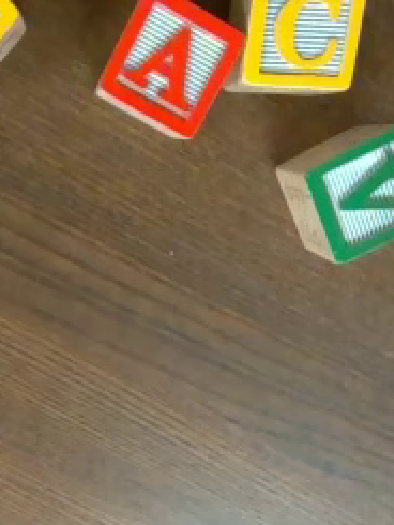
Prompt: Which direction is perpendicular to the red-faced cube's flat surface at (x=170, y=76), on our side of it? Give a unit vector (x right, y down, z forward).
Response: (0.16, 0.17, -0.97)

